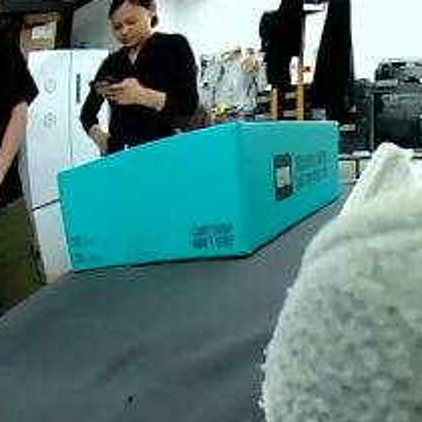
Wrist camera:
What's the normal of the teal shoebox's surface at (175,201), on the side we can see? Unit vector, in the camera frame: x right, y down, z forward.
[-0.53, 0.21, -0.83]
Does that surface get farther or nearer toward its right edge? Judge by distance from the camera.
nearer
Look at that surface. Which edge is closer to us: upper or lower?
the upper edge
